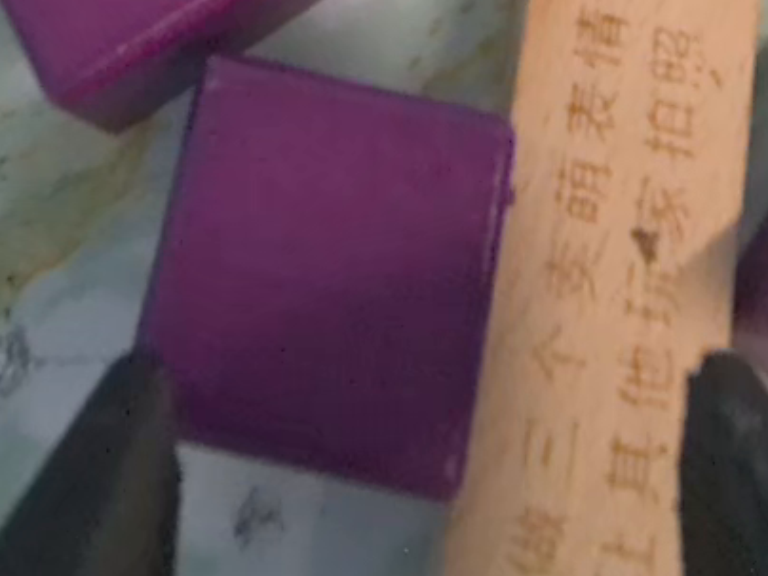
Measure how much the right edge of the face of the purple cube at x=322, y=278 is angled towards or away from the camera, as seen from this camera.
0°
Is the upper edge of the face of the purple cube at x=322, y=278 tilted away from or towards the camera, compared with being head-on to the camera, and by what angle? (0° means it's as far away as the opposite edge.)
towards by 1°
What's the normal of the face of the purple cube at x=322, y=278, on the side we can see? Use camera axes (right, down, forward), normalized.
x=0.04, y=0.02, z=-1.00
